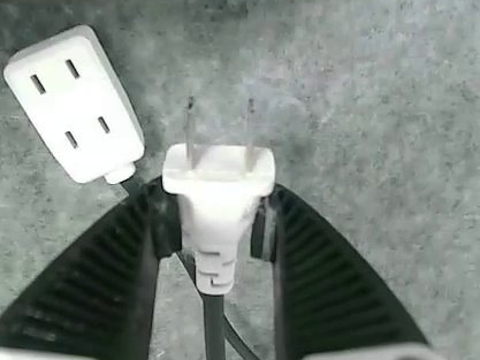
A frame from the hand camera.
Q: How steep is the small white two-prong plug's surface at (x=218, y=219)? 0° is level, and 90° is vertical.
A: 15 deg
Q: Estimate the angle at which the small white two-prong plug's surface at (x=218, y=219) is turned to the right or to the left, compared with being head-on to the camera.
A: 0 deg
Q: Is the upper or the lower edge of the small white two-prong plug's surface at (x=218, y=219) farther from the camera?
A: lower
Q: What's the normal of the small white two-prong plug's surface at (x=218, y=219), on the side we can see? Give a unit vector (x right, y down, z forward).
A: x=0.03, y=0.60, z=-0.80
